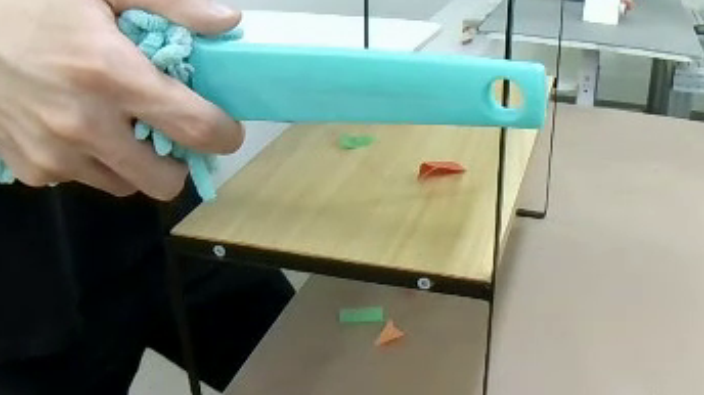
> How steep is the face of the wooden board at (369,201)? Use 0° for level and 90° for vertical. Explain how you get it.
Normal (right, down, forward): (-0.02, -0.90, -0.44)
Up: (-0.02, -0.90, -0.44)
Result: 0 degrees
